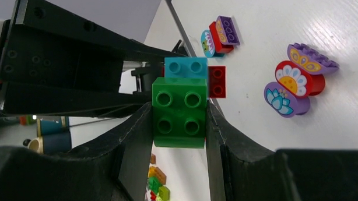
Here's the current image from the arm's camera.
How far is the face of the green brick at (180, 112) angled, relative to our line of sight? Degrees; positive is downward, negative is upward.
14
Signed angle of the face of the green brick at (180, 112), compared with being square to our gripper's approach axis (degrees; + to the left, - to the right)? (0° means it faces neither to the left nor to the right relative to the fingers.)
2
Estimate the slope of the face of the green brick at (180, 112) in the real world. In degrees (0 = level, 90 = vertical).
56 degrees
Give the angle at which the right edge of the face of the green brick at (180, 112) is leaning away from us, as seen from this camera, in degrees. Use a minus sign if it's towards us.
-4
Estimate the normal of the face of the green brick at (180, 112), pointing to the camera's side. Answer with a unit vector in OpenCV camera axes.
[-0.08, 0.20, -0.98]
